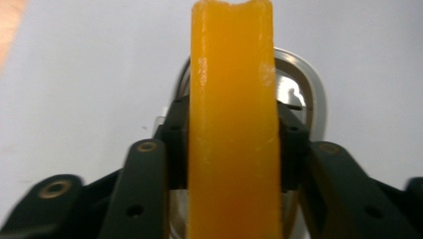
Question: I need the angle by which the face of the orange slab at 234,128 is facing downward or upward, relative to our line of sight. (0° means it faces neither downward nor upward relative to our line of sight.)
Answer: upward by 5 degrees

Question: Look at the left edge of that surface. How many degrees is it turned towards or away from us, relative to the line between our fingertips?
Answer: 0 degrees

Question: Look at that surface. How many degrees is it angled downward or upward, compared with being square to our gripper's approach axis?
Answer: upward by 25 degrees

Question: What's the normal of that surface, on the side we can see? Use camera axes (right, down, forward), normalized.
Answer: (0.01, -0.12, -0.99)

